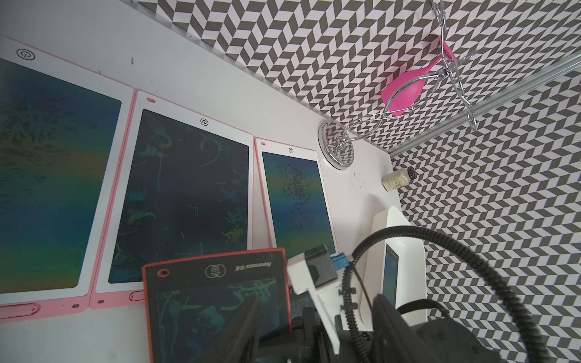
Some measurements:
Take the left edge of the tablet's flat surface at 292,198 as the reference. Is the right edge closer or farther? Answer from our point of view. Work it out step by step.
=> Normal (right, down, forward): (0.61, -0.32, -0.73)
Result: Farther.
